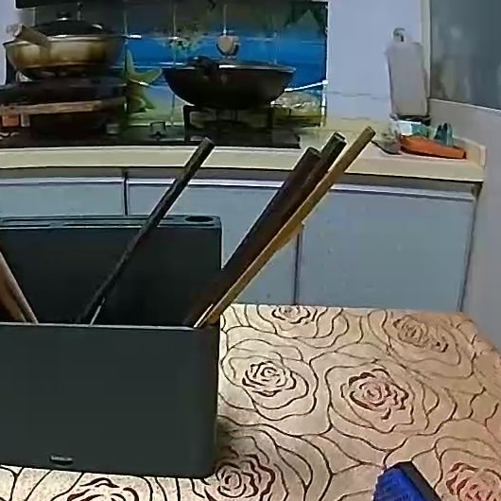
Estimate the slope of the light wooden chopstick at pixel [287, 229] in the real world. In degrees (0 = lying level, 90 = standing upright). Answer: 54°
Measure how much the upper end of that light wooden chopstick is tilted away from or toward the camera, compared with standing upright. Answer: toward the camera by 10°
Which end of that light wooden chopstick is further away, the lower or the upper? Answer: the lower end
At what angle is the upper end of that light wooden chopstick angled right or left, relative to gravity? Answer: right by 36°
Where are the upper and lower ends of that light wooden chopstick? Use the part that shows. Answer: [373, 128] and [200, 330]
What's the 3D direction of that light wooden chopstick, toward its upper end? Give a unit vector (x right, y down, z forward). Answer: [0.59, -0.70, -0.40]
